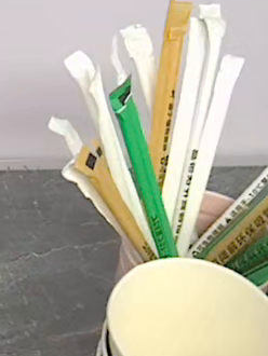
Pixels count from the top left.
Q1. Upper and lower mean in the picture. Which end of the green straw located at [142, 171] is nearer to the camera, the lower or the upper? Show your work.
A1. Ends: upper [116, 82]; lower [168, 258]
Axis, lower to upper (right, down, forward): x=-0.26, y=-0.75, z=-0.61
Result: the upper end

